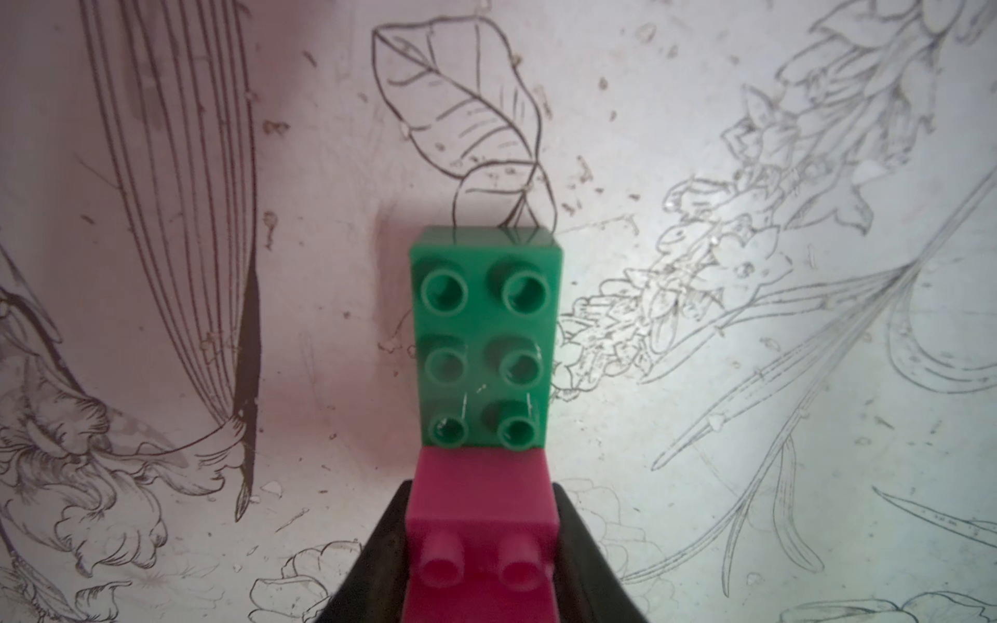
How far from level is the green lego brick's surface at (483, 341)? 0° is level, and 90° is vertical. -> 3°.
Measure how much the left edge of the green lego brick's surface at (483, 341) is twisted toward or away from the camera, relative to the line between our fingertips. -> Away by 2°.
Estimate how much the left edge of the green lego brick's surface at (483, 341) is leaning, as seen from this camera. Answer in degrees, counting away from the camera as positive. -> 2
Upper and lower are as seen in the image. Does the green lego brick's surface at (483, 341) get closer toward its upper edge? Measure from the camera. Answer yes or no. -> Yes.
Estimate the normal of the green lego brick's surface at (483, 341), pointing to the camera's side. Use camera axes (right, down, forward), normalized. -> [0.01, 0.35, -0.94]
